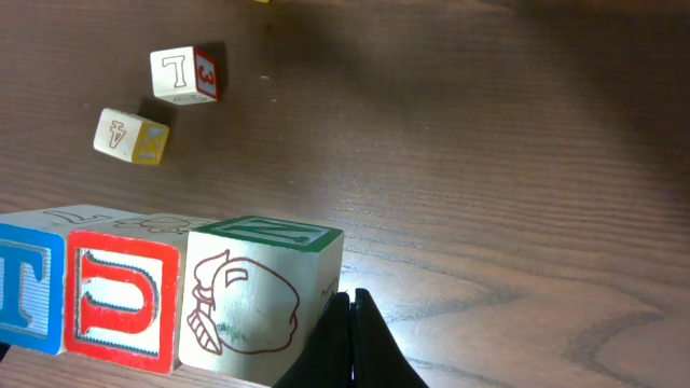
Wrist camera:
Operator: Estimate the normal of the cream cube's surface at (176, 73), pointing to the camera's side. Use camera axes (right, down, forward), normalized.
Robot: x=-0.14, y=0.07, z=-0.99
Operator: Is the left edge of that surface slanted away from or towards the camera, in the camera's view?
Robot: Away
